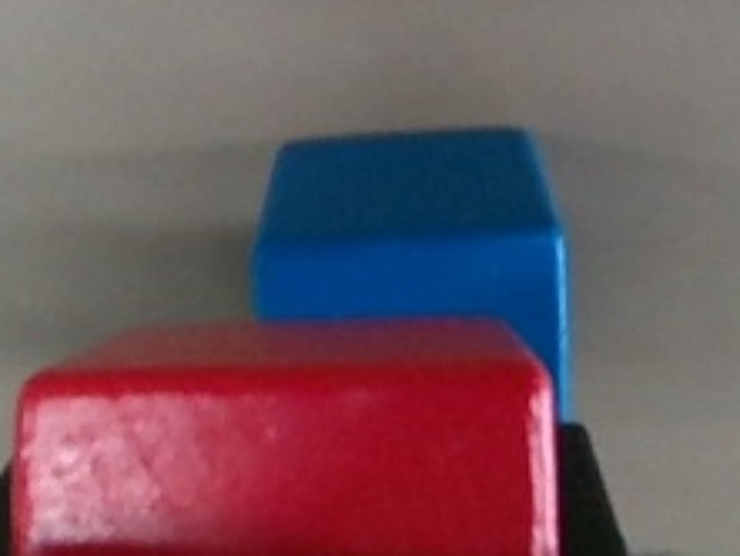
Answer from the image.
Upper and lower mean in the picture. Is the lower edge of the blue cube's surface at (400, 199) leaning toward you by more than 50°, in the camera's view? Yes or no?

yes

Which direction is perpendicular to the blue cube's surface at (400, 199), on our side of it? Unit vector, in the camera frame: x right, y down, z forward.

(-0.07, -0.89, -0.46)

